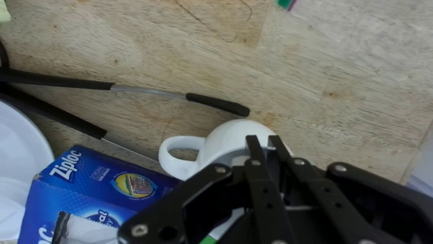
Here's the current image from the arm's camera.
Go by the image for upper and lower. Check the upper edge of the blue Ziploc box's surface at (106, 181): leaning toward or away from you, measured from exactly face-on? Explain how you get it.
Normal (right, down, forward): (0.40, -0.86, -0.30)
Result: Away.
